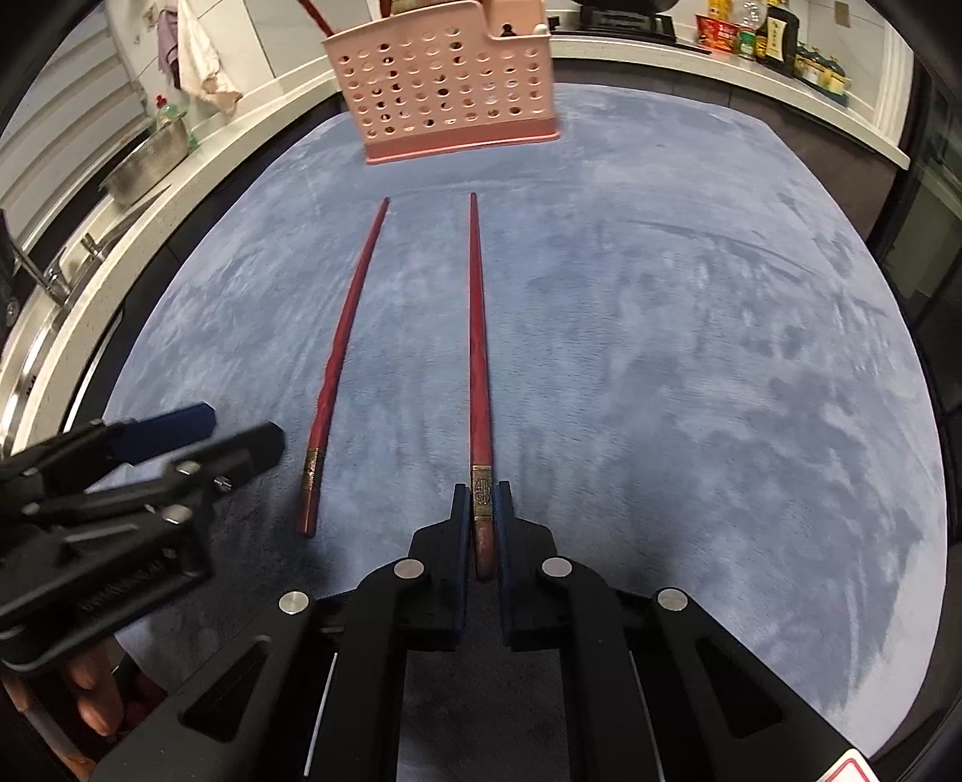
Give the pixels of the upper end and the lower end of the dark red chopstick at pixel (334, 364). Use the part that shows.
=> (386, 198) and (305, 536)
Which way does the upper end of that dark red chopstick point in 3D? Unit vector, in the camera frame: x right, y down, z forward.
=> [0.01, -0.87, 0.49]
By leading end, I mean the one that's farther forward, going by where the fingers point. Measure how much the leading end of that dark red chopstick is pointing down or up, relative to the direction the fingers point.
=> 48 degrees up.
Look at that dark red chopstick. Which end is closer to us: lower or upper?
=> The lower end.
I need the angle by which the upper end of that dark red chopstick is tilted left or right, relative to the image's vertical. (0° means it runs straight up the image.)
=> 14 degrees right.
